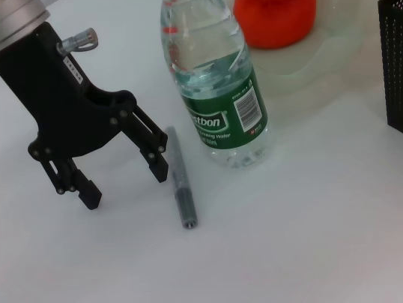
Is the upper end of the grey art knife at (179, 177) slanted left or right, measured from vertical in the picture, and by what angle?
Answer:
12 deg left.
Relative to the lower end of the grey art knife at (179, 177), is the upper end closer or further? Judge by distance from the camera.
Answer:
Further.
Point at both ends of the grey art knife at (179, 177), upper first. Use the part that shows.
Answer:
(169, 126) and (190, 228)
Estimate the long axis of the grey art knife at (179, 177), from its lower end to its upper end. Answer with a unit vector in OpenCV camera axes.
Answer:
(-0.18, -0.64, 0.74)
